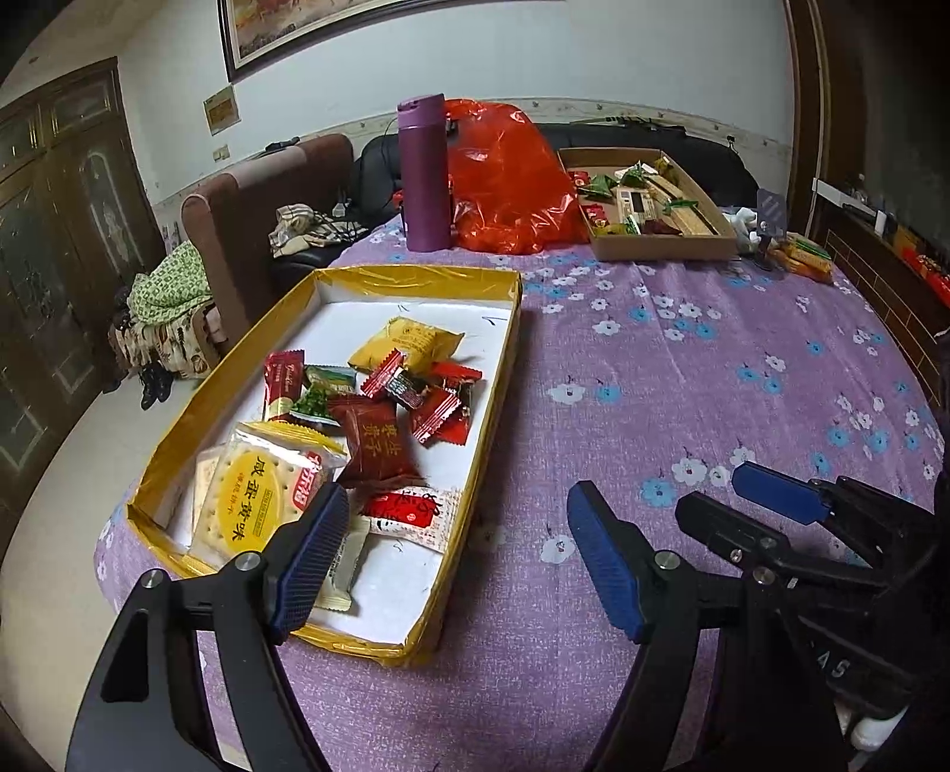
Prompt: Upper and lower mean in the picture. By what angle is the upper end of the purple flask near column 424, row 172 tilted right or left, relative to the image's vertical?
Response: Left by 1°

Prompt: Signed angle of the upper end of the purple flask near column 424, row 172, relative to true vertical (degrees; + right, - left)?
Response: 5

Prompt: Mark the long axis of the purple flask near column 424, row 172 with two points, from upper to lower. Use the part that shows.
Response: column 423, row 94 and column 427, row 252

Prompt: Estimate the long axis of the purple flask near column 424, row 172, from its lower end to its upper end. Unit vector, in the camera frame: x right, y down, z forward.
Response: [0.02, -0.81, -0.58]

